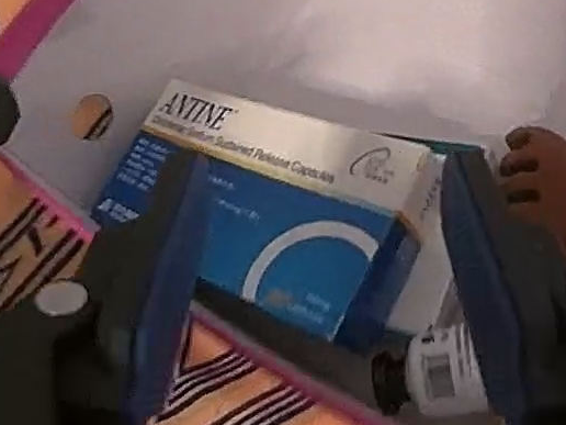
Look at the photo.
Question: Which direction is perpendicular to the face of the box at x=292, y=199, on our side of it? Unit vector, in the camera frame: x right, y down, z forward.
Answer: (-0.44, -0.39, -0.80)

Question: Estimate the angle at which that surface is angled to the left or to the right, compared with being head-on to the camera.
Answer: To the left by 28 degrees.

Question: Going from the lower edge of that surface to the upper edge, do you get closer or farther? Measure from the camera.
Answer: Farther.

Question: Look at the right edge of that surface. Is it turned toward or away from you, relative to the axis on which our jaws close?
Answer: Toward me.

